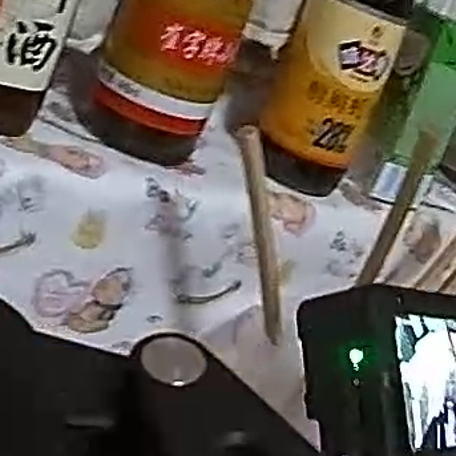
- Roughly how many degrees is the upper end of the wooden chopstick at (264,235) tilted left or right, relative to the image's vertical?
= 8° left.
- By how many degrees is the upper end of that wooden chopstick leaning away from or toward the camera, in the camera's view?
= 42° toward the camera.
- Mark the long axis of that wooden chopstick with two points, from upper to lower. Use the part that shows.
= (246,127) and (276,345)
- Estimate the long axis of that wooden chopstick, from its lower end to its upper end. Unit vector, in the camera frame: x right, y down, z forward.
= x=-0.17, y=-0.75, z=-0.64
